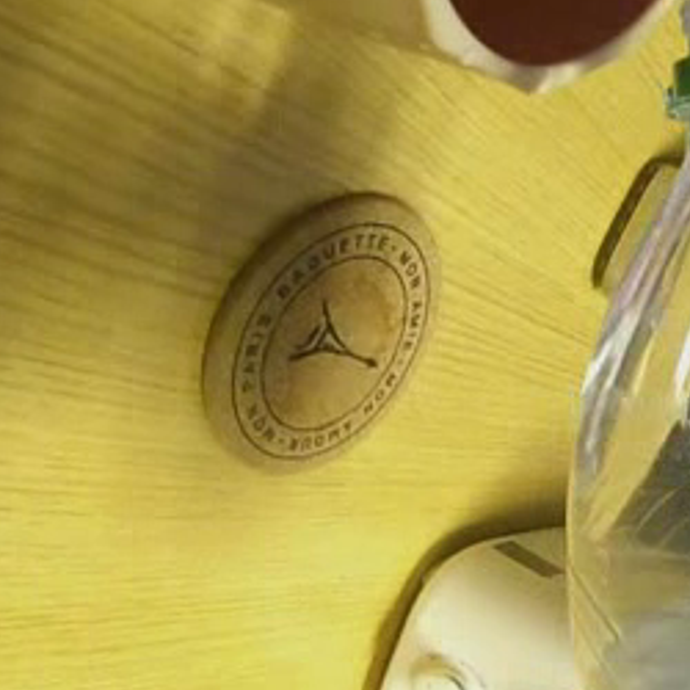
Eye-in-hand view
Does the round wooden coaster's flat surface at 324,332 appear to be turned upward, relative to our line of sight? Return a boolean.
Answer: false
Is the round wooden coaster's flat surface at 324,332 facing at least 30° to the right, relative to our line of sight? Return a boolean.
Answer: true
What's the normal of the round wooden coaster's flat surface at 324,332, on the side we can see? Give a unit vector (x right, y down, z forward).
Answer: x=0.68, y=0.36, z=-0.64
